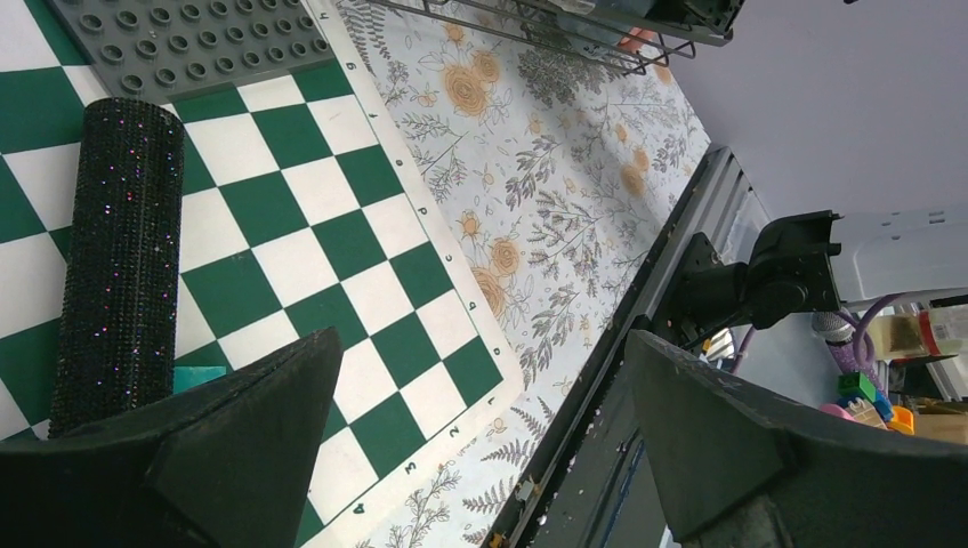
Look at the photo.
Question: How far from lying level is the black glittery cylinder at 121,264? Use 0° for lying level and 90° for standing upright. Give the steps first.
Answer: Ends: upper 133,98; lower 110,431
Axis, lower to upper (right, down, forward): x=-0.11, y=-0.96, z=0.25
Up: x=0.61, y=-0.25, z=-0.75
Result: 1°.

